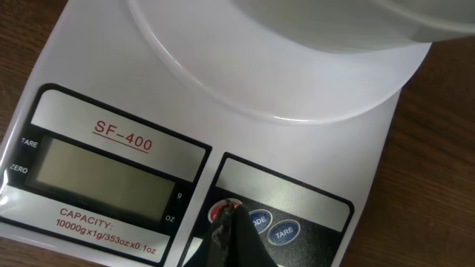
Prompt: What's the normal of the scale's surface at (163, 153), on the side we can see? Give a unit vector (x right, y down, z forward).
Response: (0.16, 0.05, -0.99)

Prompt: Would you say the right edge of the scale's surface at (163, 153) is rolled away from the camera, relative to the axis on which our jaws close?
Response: Yes.

